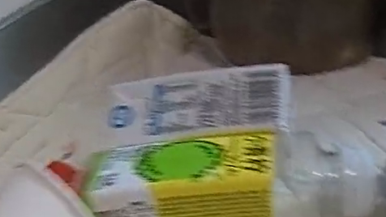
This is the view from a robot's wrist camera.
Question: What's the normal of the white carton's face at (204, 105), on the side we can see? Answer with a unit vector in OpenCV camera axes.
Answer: [-0.29, -0.34, -0.90]

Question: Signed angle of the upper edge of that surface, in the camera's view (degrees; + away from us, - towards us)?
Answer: 21

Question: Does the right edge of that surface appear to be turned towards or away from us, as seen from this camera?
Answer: Towards.

